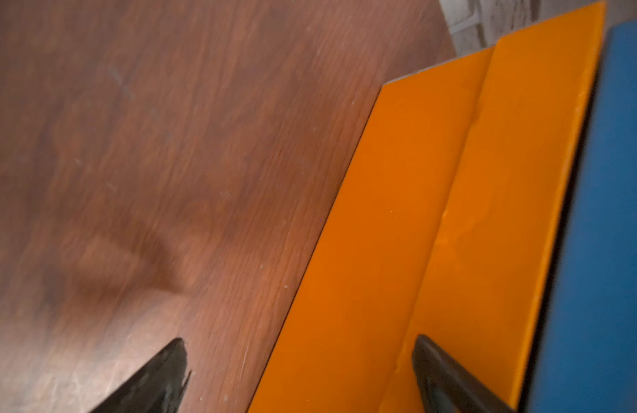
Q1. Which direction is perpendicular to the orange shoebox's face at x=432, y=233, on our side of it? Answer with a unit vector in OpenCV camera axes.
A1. [-0.65, -0.44, -0.62]

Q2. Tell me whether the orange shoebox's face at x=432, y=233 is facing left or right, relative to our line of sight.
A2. Left

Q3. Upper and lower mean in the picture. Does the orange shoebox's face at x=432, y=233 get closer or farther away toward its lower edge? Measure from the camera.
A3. Closer

